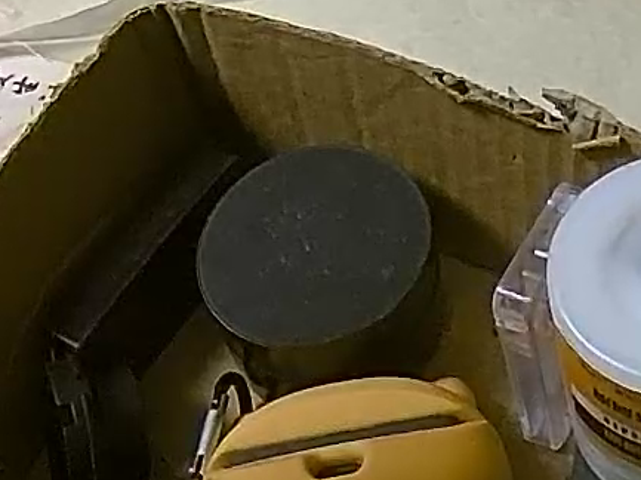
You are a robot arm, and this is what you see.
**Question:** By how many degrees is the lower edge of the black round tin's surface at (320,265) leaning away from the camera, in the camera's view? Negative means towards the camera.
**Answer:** -32

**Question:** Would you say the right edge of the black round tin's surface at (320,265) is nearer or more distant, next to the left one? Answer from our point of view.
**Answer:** Nearer.

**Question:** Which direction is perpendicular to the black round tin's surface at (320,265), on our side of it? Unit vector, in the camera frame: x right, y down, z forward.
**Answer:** (-0.17, -0.54, -0.82)

